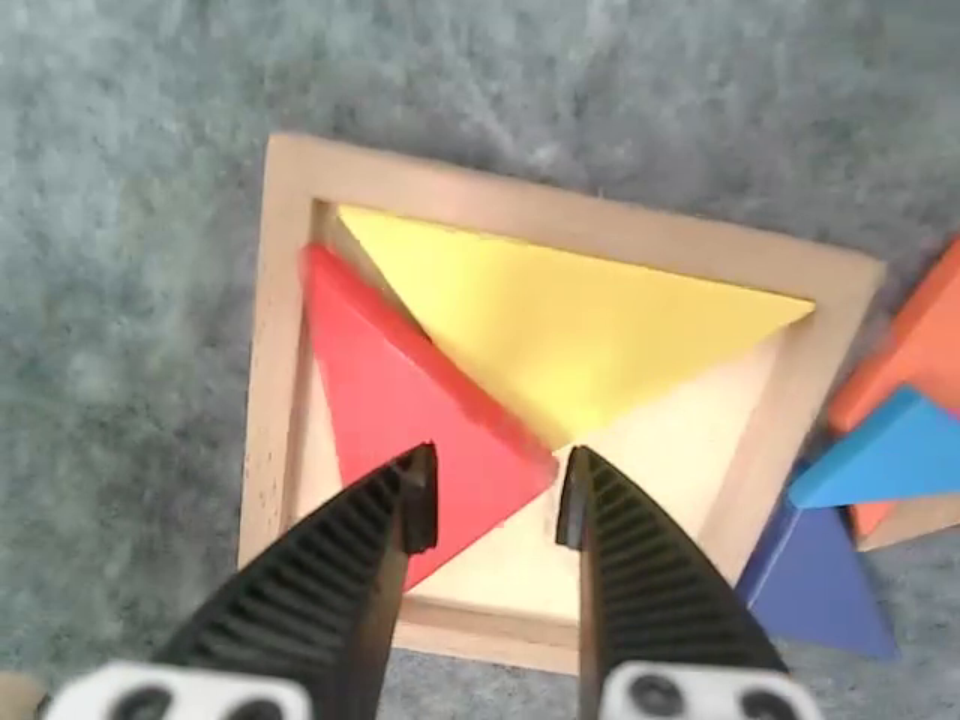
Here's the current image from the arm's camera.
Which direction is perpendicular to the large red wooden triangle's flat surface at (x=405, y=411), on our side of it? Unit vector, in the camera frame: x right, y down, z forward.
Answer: (-0.21, 0.44, -0.87)
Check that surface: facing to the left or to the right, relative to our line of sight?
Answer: left
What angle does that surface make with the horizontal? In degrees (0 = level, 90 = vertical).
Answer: 9 degrees
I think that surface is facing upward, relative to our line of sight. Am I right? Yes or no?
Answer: no
